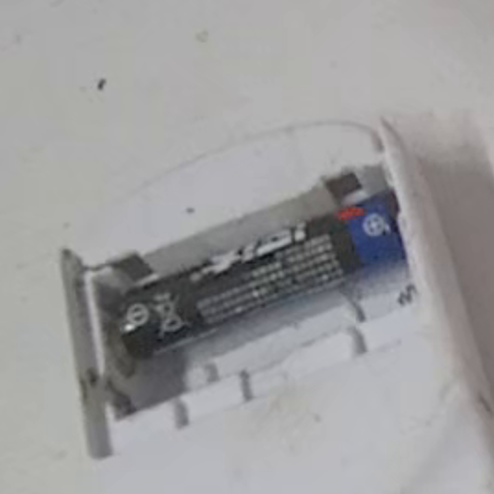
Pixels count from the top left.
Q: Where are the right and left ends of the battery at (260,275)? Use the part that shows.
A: (403,219) and (112,334)
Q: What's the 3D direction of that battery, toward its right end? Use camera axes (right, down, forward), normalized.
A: (0.91, -0.36, -0.22)
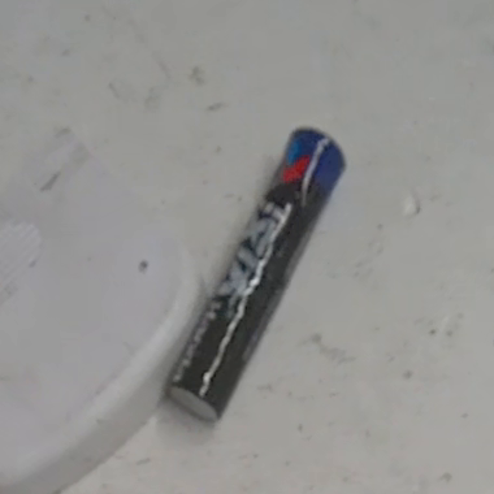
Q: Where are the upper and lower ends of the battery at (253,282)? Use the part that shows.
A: (325,134) and (190,412)
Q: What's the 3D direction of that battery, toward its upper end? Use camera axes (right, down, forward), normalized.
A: (0.44, -0.81, 0.39)
